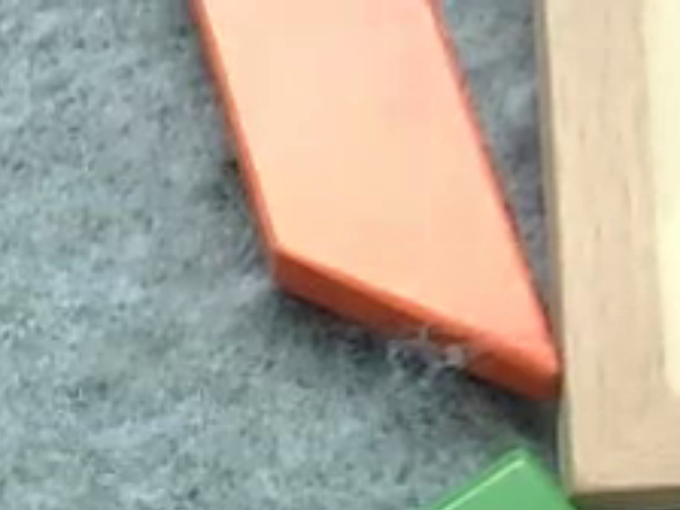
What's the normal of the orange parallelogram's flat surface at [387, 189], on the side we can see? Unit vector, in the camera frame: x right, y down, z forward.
(0.00, -0.47, -0.88)
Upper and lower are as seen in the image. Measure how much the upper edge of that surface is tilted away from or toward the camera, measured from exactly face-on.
30° away
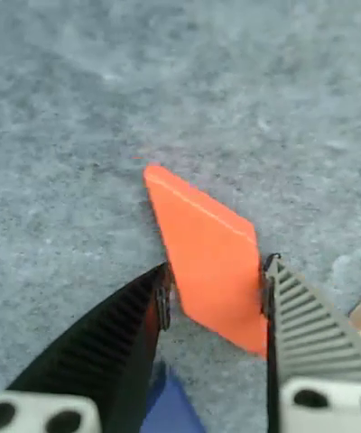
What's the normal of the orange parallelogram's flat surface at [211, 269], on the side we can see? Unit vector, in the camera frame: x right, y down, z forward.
(-0.12, 0.51, -0.85)
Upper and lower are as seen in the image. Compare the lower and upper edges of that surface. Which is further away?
Lower
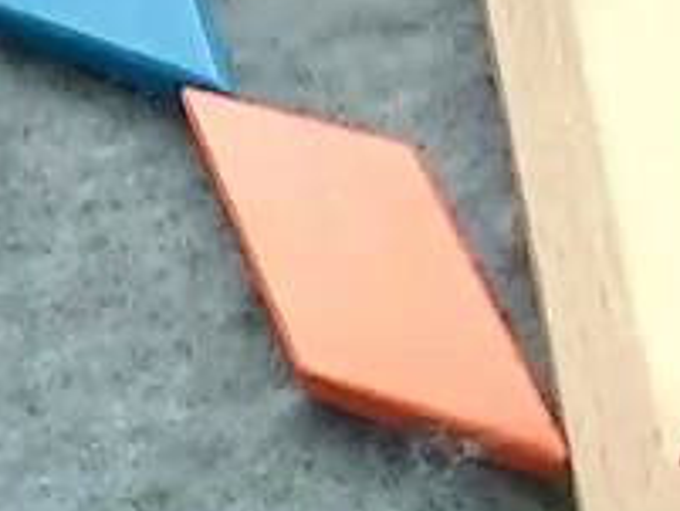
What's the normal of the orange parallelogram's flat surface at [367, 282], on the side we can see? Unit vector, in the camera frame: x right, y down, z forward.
(-0.09, -0.48, -0.87)
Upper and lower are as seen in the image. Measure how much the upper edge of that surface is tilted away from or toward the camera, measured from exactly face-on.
28° away
